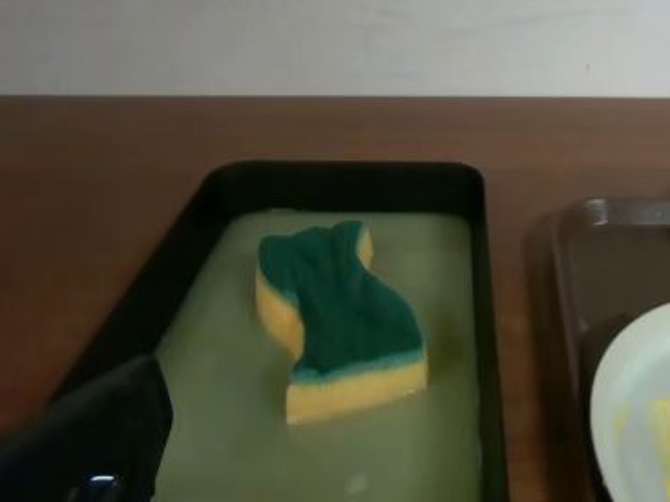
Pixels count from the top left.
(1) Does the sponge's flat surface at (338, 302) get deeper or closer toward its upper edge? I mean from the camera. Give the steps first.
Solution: Normal (right, down, forward): [-0.12, -0.76, -0.64]
Result: Deeper.
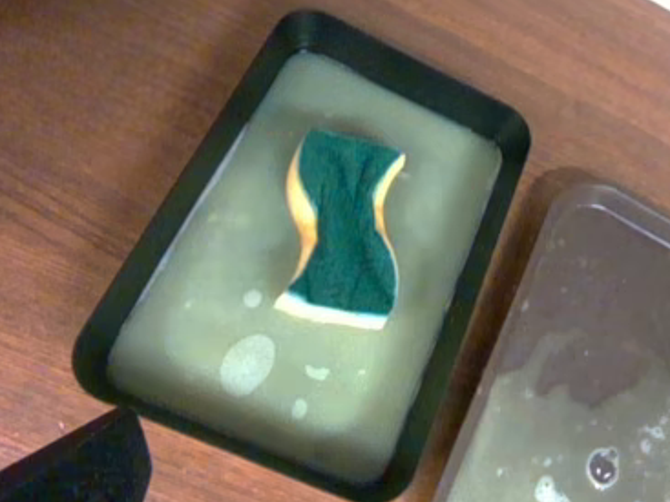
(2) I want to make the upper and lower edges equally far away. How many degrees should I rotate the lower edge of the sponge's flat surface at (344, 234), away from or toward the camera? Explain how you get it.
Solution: Normal (right, down, forward): [0.09, -0.25, -0.96]
Result: Turn it away from the camera by 16 degrees.
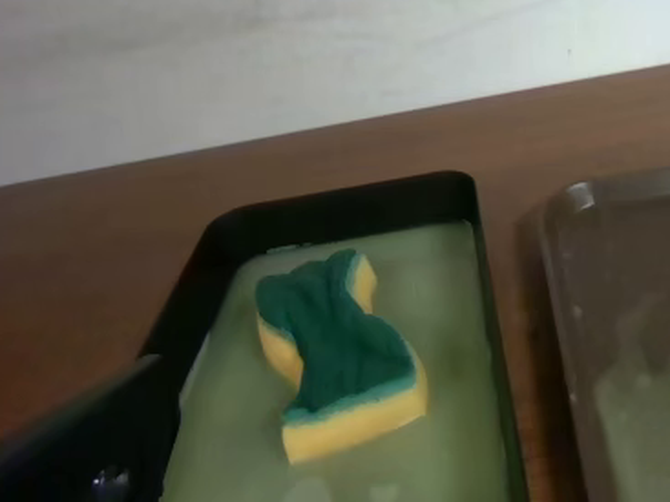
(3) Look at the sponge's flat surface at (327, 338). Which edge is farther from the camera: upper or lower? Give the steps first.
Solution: Normal (right, down, forward): [-0.29, -0.75, -0.59]
Result: Upper.
